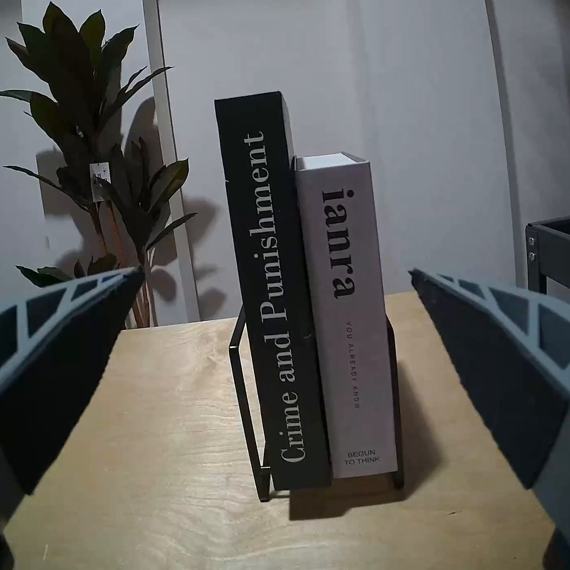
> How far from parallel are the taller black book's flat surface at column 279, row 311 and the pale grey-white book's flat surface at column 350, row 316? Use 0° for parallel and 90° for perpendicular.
2°
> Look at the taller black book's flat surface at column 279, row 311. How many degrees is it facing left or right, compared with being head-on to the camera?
3° left
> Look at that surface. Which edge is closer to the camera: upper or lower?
upper
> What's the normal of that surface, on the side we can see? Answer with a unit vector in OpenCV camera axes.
[-0.04, 0.35, -0.93]
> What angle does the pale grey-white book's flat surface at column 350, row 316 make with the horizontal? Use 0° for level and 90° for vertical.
90°
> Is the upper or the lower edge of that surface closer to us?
upper
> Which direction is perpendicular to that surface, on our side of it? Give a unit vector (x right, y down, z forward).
[0.00, 0.36, -0.93]
